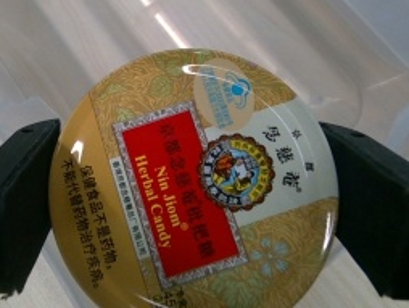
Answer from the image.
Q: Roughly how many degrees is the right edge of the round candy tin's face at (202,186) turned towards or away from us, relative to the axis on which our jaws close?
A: Towards us by 3°
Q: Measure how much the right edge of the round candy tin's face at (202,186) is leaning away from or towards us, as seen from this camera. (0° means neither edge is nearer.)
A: Away from us by 6°
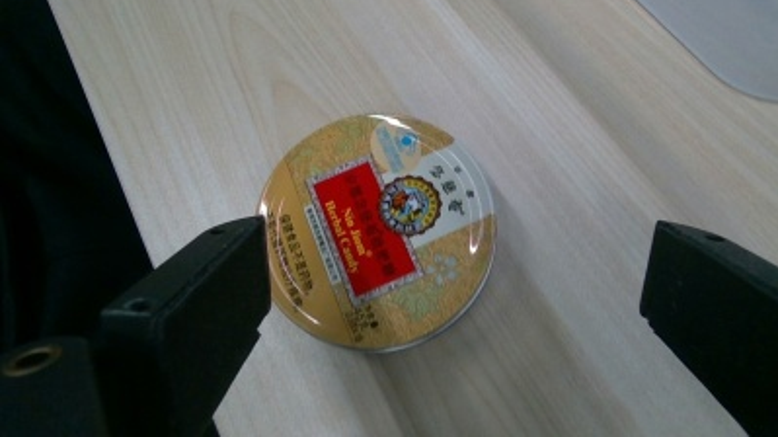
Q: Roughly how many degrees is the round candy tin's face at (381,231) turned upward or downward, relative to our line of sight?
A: Upward by 15°
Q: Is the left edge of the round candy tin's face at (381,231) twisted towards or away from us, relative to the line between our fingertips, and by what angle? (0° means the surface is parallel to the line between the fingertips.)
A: Away from us by 4°
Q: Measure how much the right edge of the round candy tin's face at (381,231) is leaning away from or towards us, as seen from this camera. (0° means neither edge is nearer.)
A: Towards us by 8°
